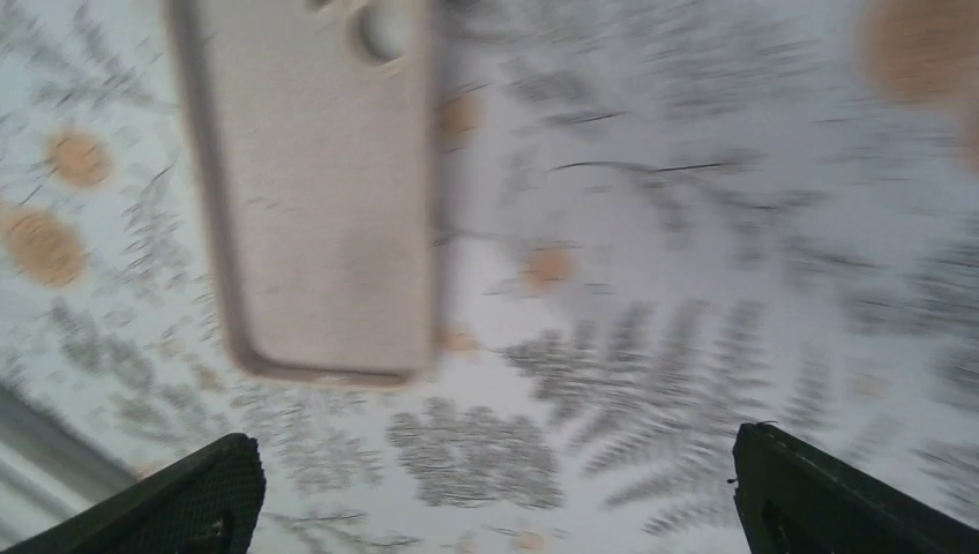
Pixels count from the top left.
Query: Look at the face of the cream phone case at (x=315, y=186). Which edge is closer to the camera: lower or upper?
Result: Upper
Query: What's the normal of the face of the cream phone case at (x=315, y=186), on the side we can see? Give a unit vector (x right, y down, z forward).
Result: x=-0.06, y=0.30, z=-0.95
